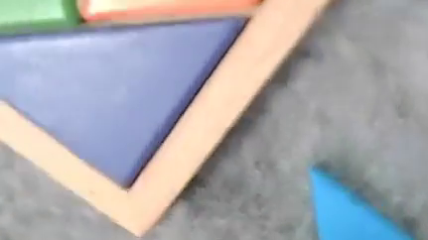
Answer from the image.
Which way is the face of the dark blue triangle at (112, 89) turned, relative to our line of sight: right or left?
Left
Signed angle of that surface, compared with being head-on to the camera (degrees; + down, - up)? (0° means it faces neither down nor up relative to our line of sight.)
14
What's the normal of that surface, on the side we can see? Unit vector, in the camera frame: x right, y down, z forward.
(-0.28, 0.26, -0.93)
